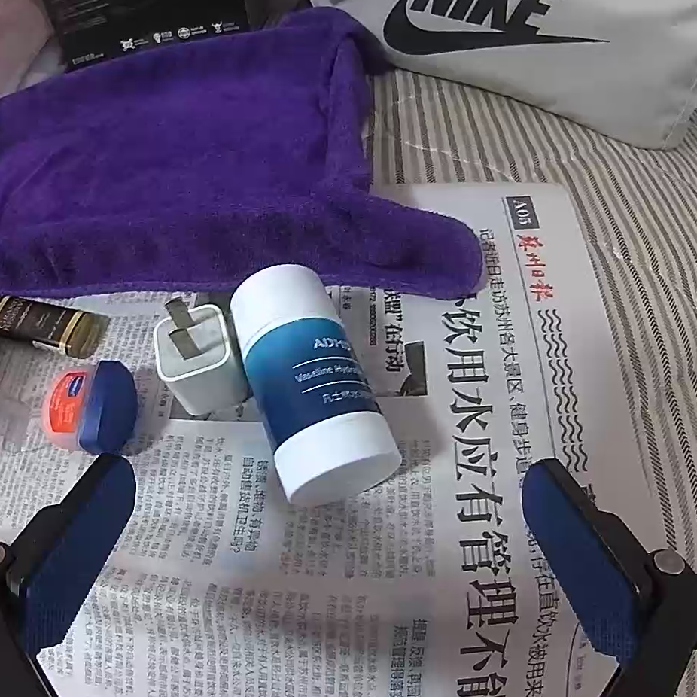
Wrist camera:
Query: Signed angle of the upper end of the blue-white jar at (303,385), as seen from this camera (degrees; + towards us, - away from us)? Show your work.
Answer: Ends: upper (259,271); lower (349,497)
Axis, lower to upper (right, down, forward): (-0.38, -0.79, 0.49)
Result: -29
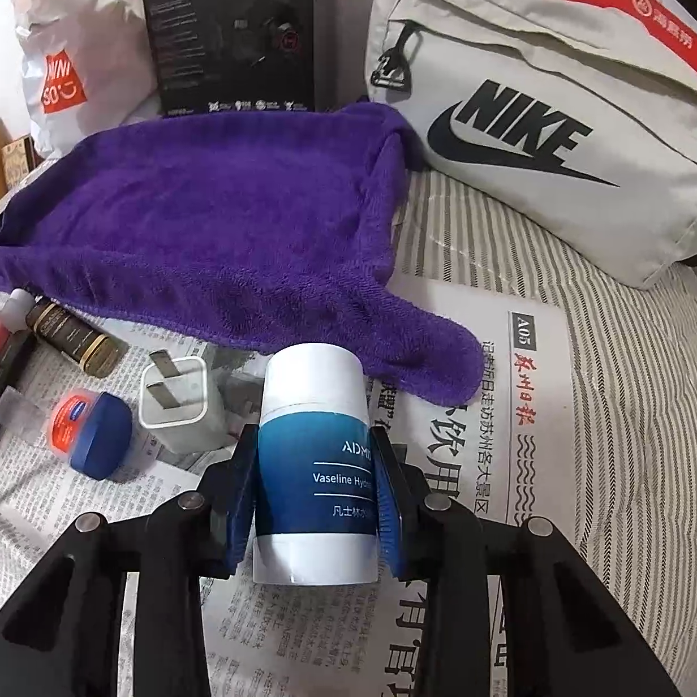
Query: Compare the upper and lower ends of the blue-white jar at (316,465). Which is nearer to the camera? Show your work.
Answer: Ends: lower (316,585); upper (315,343)
Axis, upper to lower (right, down, forward): (0.05, 0.83, -0.56)
Result: lower
